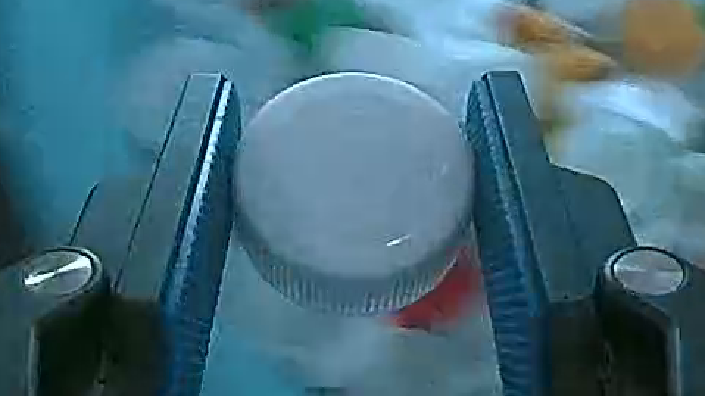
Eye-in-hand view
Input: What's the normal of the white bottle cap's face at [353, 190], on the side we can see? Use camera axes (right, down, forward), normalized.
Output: [-0.07, -0.37, -0.93]
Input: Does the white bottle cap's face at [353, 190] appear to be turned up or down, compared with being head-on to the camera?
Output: up
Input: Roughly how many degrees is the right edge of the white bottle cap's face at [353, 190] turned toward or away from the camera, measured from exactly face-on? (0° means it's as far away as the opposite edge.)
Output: toward by 4 degrees
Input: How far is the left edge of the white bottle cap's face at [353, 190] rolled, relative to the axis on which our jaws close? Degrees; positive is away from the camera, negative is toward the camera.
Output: 5
